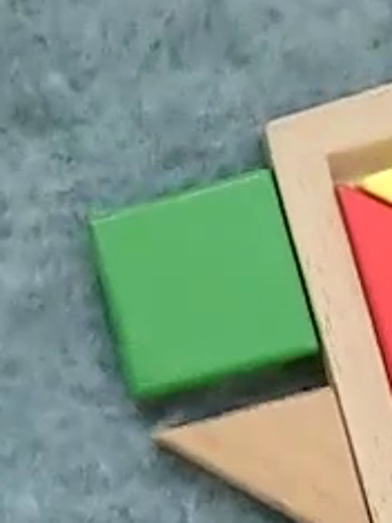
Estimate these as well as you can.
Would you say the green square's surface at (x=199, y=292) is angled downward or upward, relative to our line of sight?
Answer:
Upward
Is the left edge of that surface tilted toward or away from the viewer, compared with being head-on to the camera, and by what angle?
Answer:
1 deg toward the viewer
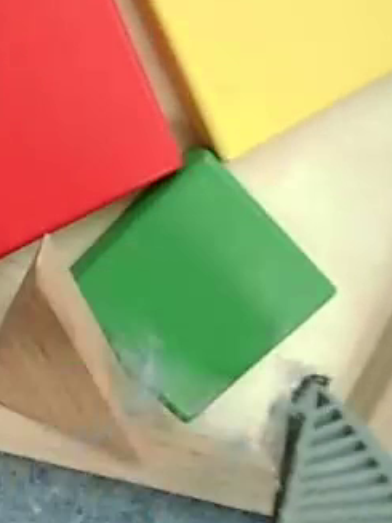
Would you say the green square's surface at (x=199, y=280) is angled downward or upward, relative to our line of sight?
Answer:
Downward
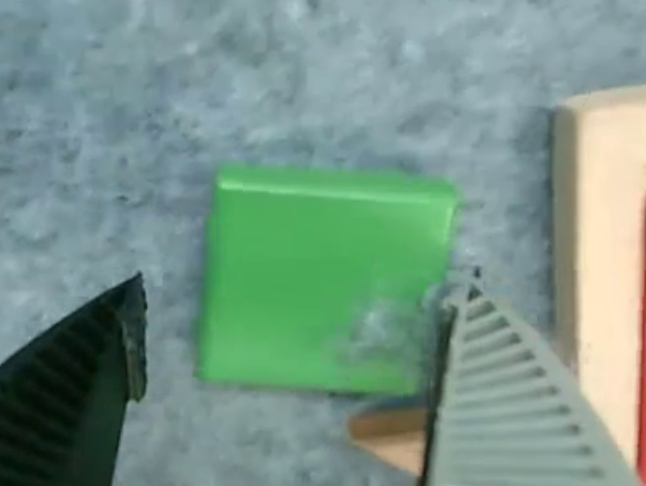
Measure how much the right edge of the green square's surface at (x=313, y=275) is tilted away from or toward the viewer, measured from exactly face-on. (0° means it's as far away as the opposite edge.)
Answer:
5 deg away from the viewer
